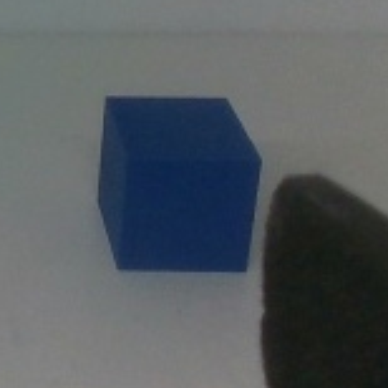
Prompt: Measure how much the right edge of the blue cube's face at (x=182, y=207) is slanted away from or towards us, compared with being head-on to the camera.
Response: 12° away

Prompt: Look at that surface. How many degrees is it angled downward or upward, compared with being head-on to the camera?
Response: 34° down

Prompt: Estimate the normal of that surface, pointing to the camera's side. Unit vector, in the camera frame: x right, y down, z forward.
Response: (0.18, 0.54, -0.82)

